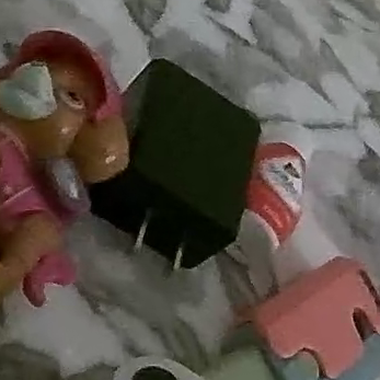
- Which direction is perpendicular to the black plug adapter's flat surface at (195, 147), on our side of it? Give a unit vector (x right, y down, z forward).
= (0.56, -0.44, -0.70)
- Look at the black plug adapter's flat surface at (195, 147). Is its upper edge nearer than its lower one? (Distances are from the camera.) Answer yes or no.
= No
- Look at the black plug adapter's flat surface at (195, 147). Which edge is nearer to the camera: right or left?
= The left edge
